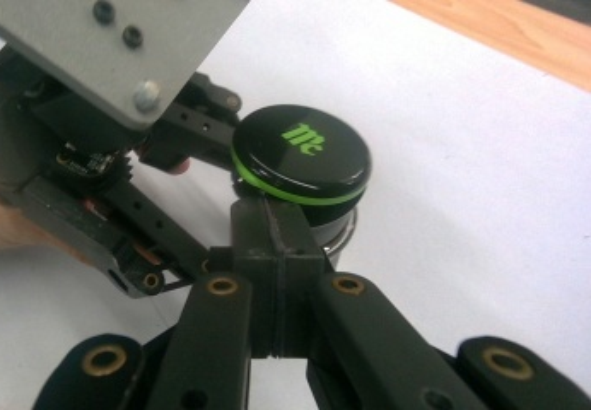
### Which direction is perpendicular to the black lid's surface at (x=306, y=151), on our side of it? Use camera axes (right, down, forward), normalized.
[0.11, -0.62, -0.77]

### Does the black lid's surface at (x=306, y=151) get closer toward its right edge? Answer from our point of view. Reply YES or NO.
NO

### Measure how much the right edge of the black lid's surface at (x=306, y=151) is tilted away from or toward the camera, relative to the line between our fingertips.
2° toward.

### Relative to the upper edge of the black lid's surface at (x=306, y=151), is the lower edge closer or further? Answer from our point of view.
Closer.

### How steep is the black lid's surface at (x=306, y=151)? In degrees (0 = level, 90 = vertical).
9°.

